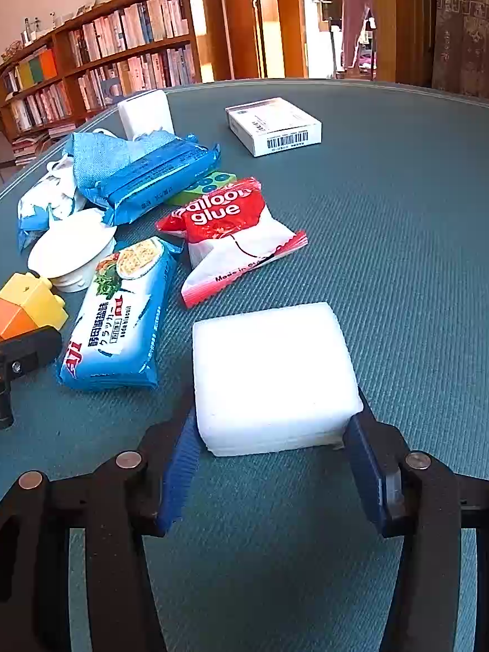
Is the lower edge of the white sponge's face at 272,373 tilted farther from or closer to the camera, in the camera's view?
closer

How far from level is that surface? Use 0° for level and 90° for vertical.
3 degrees

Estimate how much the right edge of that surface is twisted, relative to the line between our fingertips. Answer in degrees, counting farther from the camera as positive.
-4

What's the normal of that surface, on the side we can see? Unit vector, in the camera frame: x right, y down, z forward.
x=-0.13, y=-0.57, z=-0.81

